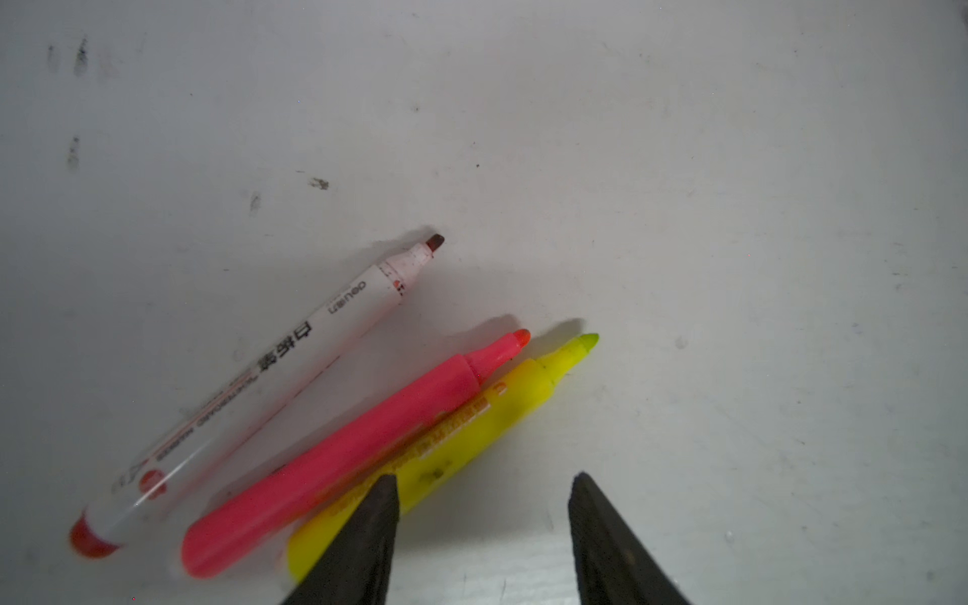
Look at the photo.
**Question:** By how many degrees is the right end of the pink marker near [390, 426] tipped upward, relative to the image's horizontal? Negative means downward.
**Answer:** 34

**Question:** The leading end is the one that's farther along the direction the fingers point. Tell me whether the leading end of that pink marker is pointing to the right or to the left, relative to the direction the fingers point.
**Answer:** Right

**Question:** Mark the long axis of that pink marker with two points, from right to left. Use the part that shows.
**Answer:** [528, 332] and [183, 566]

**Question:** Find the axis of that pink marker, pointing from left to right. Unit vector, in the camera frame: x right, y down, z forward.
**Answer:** (0.84, -0.50, 0.21)

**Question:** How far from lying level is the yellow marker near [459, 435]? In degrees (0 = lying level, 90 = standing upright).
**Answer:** 1°

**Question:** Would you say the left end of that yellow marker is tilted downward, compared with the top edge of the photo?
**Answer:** Yep

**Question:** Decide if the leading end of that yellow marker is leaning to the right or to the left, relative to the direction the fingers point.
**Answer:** Right

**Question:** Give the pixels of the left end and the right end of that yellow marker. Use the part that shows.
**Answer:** [280, 560] and [599, 337]

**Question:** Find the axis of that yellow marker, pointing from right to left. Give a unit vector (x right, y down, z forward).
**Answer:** (-0.85, 0.49, -0.20)

